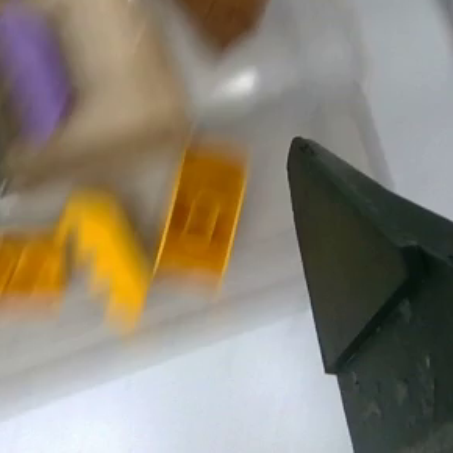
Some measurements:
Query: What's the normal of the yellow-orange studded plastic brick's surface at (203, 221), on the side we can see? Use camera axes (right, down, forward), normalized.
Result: [0.18, 0.33, -0.93]
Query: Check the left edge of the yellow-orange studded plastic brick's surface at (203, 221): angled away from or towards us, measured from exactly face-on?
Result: towards
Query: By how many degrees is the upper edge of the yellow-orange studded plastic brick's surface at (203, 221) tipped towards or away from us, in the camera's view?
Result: 19° towards
